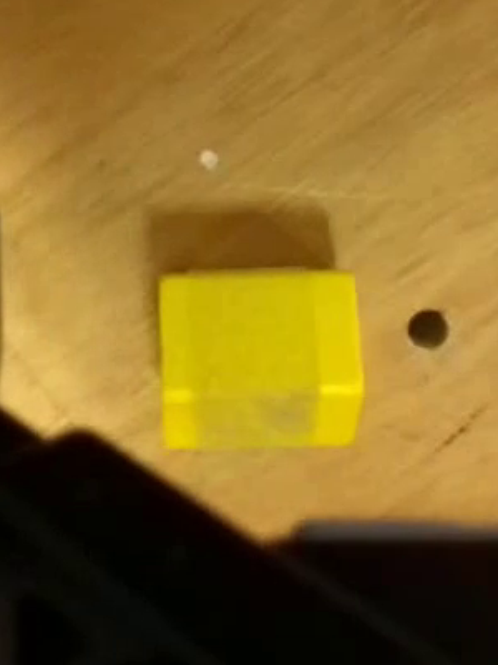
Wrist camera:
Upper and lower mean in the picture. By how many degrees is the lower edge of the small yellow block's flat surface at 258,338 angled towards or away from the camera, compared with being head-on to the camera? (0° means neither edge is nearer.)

13 degrees towards

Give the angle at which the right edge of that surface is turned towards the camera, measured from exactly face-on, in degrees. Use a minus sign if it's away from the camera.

-4

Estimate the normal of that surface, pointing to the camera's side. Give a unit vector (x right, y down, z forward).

(0.06, -0.22, -0.97)

